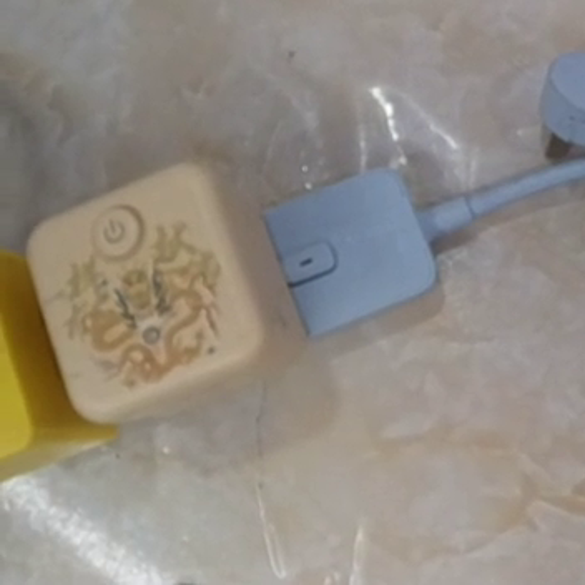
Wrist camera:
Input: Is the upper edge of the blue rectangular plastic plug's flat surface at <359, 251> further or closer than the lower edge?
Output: Further.
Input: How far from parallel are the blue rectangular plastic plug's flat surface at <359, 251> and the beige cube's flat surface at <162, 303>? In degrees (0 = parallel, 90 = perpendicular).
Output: 3°.
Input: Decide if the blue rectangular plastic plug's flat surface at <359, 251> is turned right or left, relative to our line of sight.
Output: Left.
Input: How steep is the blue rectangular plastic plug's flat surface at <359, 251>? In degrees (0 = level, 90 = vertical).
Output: 2°.
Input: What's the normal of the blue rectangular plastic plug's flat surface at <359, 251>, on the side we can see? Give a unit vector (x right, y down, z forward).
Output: (-0.24, -0.12, -0.96)
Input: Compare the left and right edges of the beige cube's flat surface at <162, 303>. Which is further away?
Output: The left edge.
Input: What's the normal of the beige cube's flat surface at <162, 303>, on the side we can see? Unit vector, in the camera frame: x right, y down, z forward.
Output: (-0.20, -0.10, -0.97)
